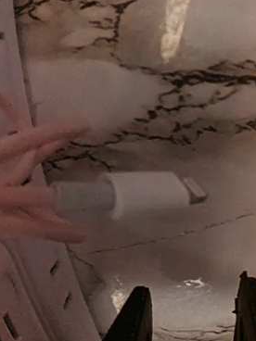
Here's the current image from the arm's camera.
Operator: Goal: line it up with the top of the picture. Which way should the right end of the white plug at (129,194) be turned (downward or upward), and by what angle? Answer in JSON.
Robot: {"turn": "down", "degrees": 3}
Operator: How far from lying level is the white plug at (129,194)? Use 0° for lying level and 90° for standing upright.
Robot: 2 degrees
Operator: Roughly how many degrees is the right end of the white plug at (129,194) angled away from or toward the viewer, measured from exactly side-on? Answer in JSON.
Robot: {"direction": "toward", "degrees": 7}
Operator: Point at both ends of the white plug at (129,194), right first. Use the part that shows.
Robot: (206,190) and (51,197)
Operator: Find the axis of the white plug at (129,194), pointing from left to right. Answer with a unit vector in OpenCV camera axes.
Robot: (0.99, -0.06, -0.11)
